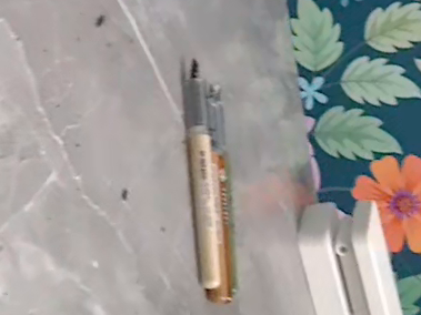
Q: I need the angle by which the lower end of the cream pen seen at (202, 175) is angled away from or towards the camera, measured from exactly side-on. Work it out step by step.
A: Ends: lower (214, 292); upper (191, 61)
Axis, upper to lower (right, down, forward): x=0.10, y=0.97, z=-0.24
Result: towards by 13°
